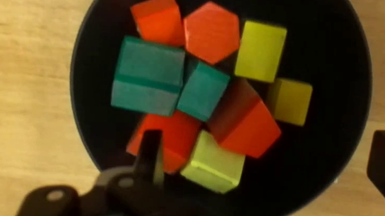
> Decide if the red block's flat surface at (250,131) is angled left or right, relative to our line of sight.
Right
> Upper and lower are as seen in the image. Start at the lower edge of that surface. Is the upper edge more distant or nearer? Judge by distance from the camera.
Nearer
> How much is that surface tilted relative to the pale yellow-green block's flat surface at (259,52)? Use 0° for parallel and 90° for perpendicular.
16 degrees
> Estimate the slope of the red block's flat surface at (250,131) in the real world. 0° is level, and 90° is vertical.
17 degrees
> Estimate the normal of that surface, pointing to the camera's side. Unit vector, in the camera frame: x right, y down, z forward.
[0.12, 0.42, -0.90]
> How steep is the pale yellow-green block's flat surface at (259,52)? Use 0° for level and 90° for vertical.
3 degrees
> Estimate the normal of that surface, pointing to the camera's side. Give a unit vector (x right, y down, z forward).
[-0.09, 0.25, -0.96]
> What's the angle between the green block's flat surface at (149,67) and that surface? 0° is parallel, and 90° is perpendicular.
15 degrees
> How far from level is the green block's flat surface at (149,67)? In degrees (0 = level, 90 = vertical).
13 degrees
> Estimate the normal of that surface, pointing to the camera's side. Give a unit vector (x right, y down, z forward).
[0.16, 0.17, -0.97]
